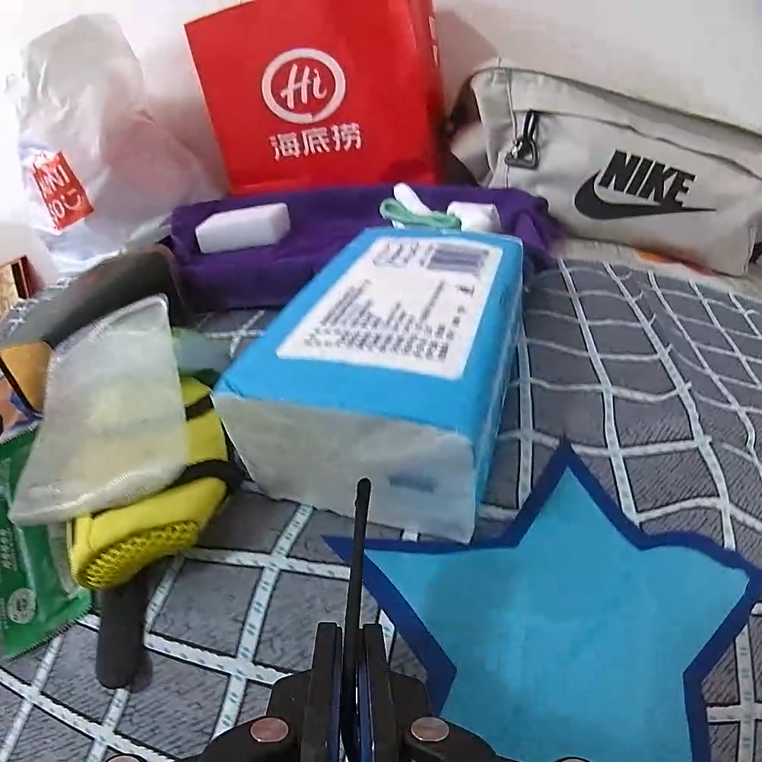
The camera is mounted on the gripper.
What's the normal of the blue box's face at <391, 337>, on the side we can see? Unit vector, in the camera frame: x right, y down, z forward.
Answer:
x=-0.09, y=-0.78, z=-0.62
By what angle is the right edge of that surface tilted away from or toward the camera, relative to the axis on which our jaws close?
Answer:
toward by 8 degrees
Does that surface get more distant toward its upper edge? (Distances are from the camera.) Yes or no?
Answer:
yes
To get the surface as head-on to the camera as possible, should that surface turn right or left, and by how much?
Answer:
turn it right by 8 degrees
